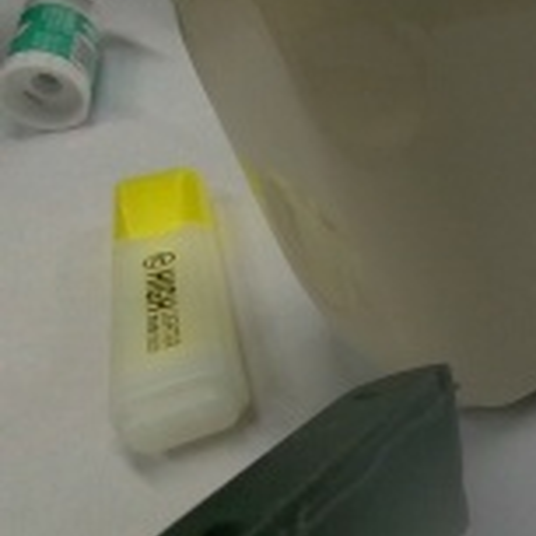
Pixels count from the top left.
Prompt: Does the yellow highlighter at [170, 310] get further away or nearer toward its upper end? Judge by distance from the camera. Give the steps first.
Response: Ends: upper [159, 168]; lower [181, 449]
Axis, lower to upper (right, down, forward): x=-0.09, y=-0.51, z=0.86
Result: Further away.

